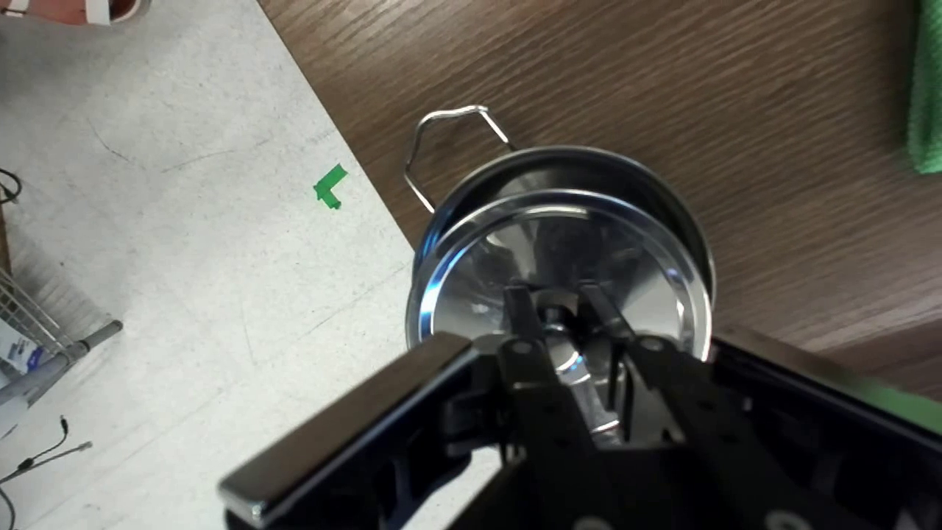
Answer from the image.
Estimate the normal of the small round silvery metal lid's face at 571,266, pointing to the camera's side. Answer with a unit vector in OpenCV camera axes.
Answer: [-0.13, 0.35, -0.93]
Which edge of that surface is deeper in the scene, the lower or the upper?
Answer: Lower
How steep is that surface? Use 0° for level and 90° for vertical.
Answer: 3°
